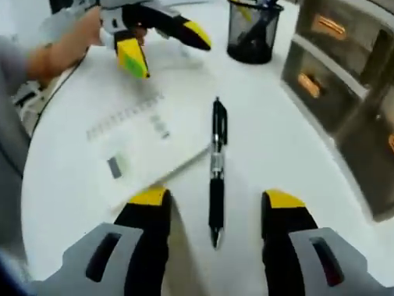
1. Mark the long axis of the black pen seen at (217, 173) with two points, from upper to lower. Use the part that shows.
(220, 98) and (214, 247)
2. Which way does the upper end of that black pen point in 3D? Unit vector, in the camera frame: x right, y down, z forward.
[0.11, -0.86, 0.50]
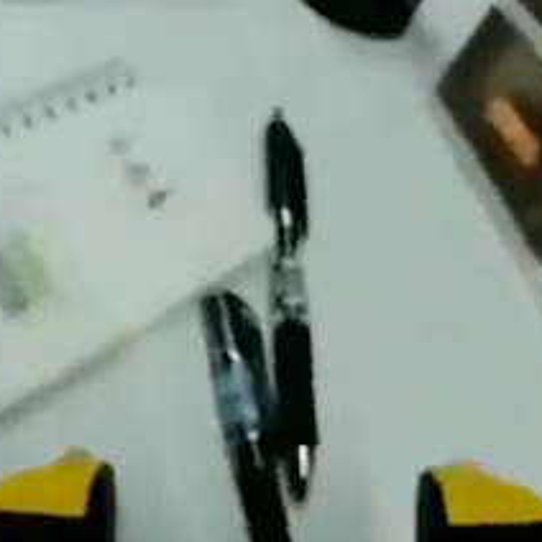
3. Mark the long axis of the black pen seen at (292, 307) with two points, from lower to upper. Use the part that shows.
(298, 500) and (284, 113)
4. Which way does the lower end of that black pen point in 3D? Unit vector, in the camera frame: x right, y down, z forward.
[0.01, 0.86, -0.50]
